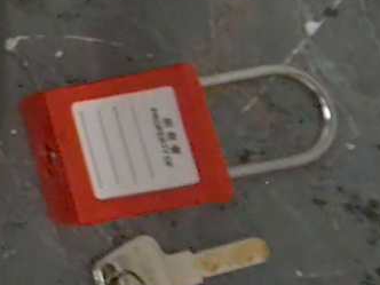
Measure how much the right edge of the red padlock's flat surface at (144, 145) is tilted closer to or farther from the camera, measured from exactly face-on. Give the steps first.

Normal (right, down, forward): [0.50, -0.09, -0.86]
Result: Farther by 28 degrees.

